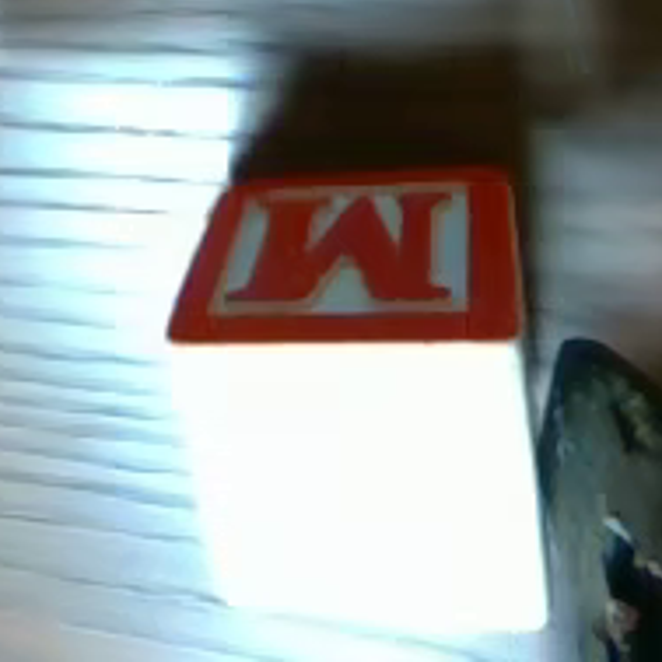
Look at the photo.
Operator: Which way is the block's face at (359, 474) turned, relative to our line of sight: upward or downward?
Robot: downward
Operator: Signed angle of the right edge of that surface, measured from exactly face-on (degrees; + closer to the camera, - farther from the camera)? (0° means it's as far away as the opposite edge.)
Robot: 7
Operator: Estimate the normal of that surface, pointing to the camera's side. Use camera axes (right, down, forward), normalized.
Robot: [-0.10, 0.60, -0.80]
